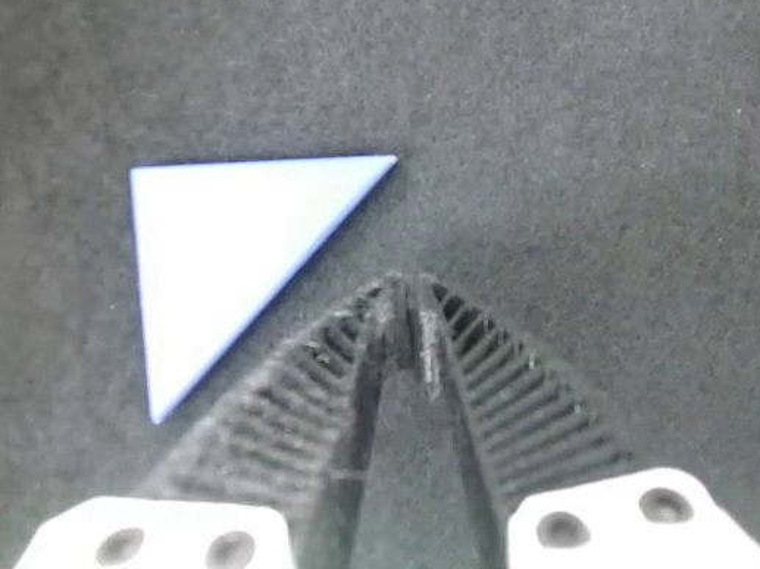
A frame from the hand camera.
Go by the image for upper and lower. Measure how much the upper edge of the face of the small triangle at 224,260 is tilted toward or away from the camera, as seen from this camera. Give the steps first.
Normal (right, down, forward): [-0.05, 0.11, -0.99]
Result: Toward the camera by 4 degrees

